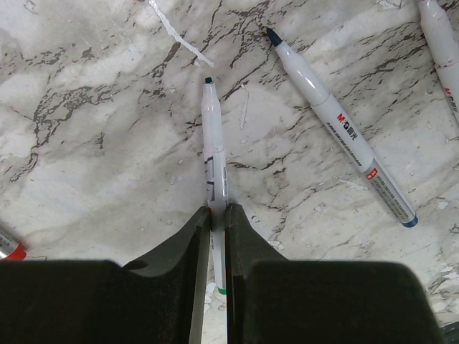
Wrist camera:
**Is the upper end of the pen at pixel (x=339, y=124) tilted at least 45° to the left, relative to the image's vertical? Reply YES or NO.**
NO

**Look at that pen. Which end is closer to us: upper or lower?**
upper

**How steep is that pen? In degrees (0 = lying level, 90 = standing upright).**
3°

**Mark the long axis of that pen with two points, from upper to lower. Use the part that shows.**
(x=267, y=28) and (x=413, y=225)

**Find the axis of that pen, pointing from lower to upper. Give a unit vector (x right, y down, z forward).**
[-0.68, -0.62, -0.40]

